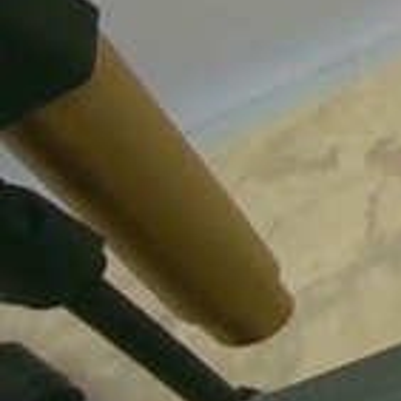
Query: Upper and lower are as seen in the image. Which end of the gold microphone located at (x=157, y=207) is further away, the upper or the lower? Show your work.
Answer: Ends: upper (x=33, y=67); lower (x=269, y=336)
Axis, lower to upper (right, down, forward): x=-0.39, y=-0.60, z=-0.69
Result: The lower end
